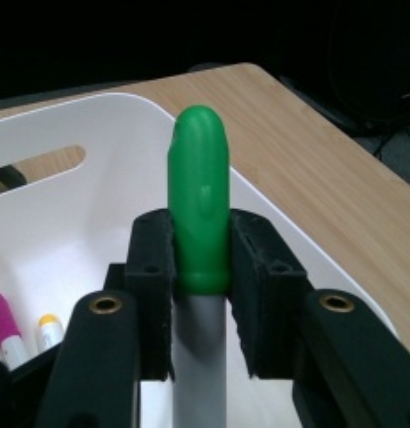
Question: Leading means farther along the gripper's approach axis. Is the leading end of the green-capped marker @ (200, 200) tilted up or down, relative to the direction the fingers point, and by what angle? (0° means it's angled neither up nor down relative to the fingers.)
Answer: Up by 69 degrees

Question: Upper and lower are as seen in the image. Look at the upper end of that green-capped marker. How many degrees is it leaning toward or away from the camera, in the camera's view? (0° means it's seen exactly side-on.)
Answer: Away by 6 degrees

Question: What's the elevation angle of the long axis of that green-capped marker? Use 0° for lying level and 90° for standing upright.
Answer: 38 degrees

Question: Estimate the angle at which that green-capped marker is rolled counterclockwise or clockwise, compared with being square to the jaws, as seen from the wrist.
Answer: 0 degrees

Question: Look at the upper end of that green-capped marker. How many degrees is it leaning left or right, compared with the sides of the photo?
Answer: 0 degrees

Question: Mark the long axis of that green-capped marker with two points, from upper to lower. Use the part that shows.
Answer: (200, 105) and (200, 293)

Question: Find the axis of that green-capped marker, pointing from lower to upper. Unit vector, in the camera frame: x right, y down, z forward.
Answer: x=0.00, y=-1.00, z=0.06

